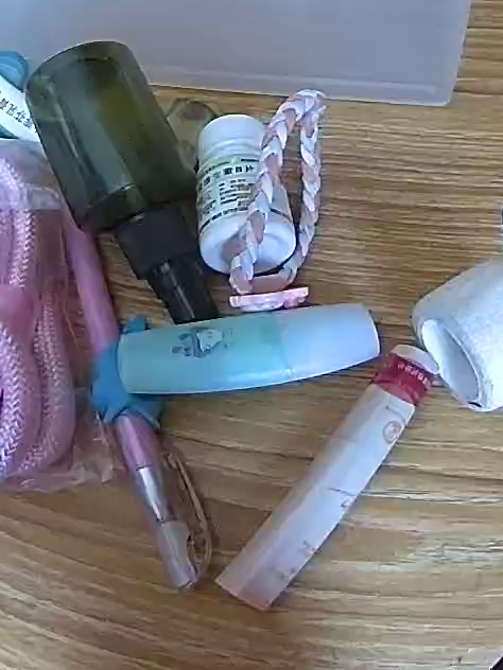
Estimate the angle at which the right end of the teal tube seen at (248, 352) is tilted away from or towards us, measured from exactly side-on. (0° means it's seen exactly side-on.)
4° away from us
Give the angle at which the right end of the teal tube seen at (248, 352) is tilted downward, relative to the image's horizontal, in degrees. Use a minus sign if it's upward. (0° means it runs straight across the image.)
-8
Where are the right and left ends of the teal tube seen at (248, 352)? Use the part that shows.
(376, 329) and (118, 366)
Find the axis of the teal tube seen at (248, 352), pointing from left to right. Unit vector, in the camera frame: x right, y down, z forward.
[0.99, -0.15, 0.08]
